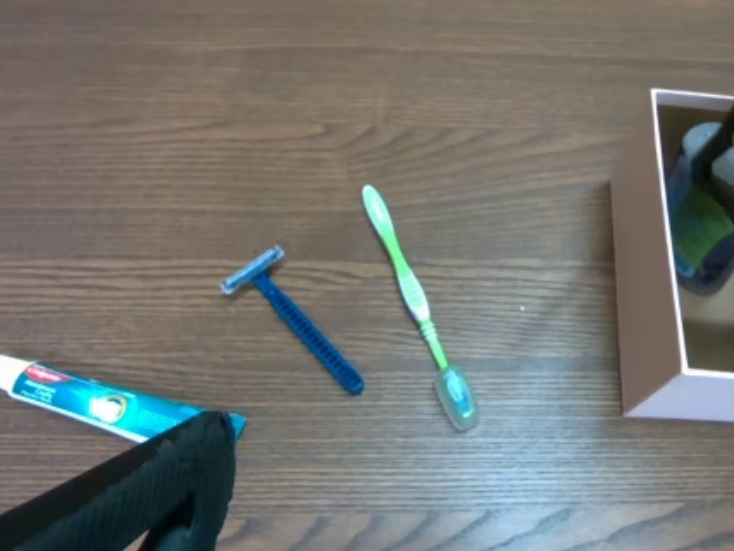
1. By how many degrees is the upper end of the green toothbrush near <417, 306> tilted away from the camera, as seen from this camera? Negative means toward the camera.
24
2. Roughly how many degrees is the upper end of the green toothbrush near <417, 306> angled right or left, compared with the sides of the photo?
23° left
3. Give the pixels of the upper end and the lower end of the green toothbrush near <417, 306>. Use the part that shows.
<366, 185> and <470, 428>
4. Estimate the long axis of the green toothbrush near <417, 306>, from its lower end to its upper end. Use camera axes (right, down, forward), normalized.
[-0.32, -0.83, 0.46]
